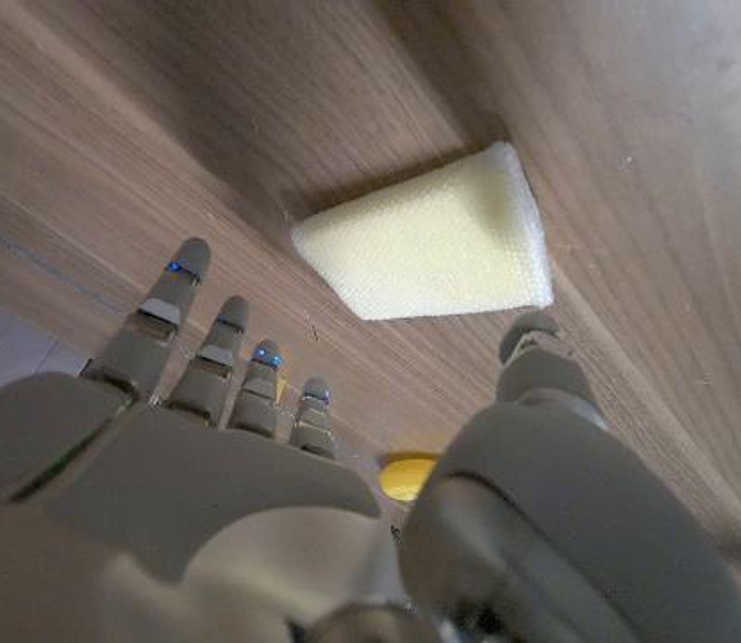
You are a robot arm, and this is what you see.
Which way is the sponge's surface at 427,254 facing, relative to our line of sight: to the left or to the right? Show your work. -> Normal (right, down, forward): (-0.26, 0.80, -0.55)
Result: Left
